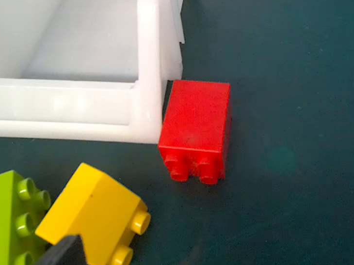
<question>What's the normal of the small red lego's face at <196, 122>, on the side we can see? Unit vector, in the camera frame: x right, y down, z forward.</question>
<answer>x=-0.16, y=-0.45, z=-0.88</answer>
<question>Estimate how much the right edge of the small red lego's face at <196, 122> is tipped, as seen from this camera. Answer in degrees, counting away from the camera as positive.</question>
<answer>-7</answer>
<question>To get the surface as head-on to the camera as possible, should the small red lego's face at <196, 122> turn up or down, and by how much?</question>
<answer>Turn it 28 deg down.</answer>
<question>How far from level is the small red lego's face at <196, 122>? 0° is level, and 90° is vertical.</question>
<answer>3 deg.</answer>
